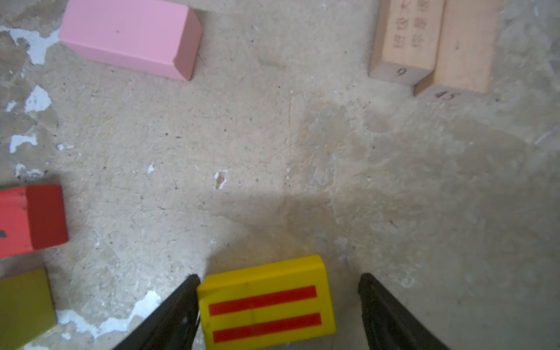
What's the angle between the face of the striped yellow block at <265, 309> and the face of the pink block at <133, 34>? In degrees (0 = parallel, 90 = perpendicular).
3°
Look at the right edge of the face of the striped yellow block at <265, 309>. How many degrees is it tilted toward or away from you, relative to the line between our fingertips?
0°
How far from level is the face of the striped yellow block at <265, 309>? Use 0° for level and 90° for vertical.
3°
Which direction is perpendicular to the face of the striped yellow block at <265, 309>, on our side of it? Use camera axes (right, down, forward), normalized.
[0.02, -0.07, -1.00]
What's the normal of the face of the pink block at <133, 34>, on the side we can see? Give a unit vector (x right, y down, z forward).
[-0.03, -0.06, -1.00]
